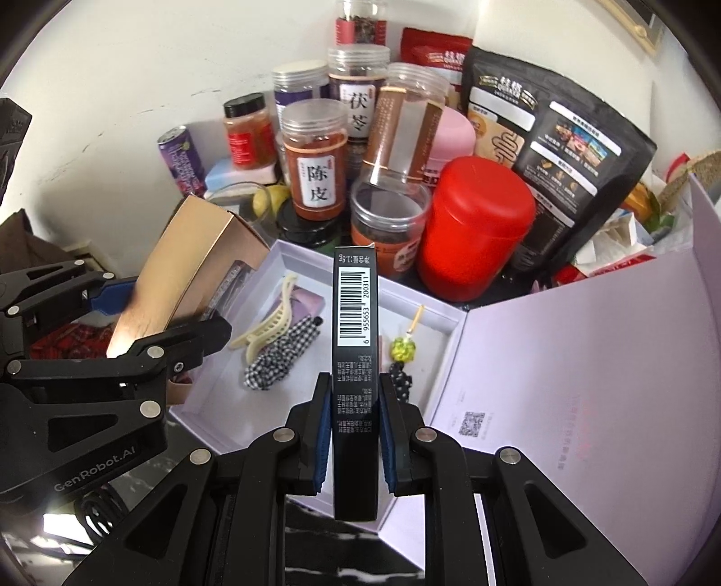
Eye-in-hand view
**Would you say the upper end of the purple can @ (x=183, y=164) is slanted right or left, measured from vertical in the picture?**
left

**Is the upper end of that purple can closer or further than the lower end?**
closer

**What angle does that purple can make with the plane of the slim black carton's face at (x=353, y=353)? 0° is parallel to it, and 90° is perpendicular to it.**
73°

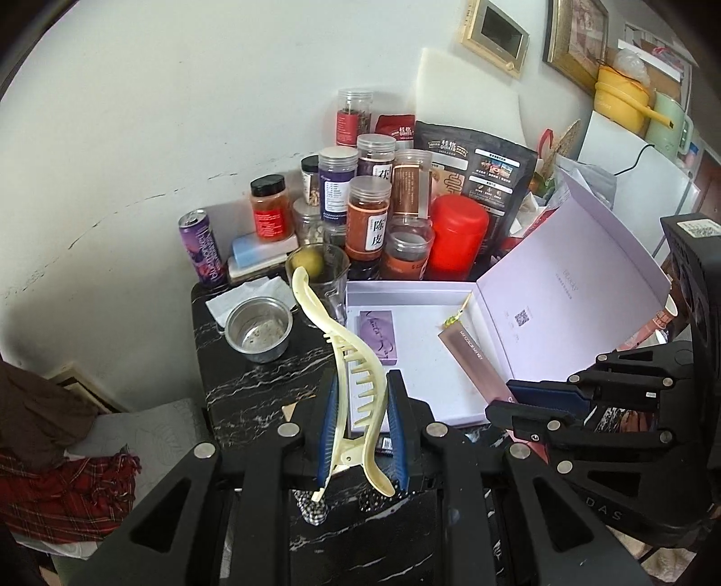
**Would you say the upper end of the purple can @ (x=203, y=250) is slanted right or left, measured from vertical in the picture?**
left

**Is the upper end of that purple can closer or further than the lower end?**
closer

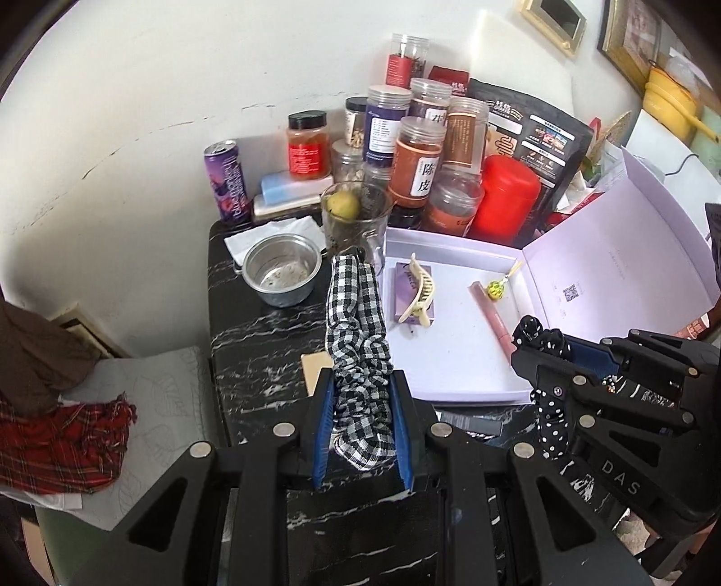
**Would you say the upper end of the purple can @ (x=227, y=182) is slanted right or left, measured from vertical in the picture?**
left

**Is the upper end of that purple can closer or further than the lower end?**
closer

